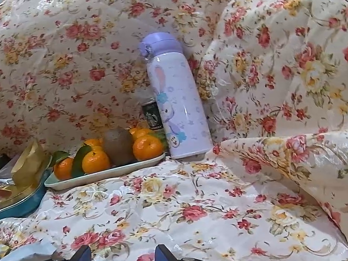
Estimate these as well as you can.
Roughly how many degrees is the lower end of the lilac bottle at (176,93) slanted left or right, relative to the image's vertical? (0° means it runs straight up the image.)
Right by 17 degrees
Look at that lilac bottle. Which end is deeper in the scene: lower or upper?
Upper
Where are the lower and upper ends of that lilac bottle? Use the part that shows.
(193,155) and (154,32)
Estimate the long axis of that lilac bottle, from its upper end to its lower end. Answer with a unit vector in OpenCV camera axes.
x=0.24, y=0.97, z=-0.08
